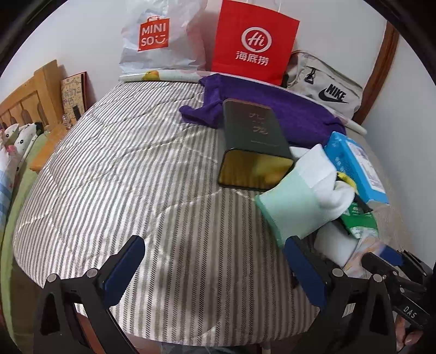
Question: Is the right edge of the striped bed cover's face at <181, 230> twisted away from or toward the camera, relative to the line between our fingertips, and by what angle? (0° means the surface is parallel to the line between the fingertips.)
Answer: 8° away

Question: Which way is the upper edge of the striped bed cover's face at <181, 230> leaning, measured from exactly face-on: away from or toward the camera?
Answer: away

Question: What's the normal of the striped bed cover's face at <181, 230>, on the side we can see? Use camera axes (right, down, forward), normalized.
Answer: [0.17, -0.62, -0.76]

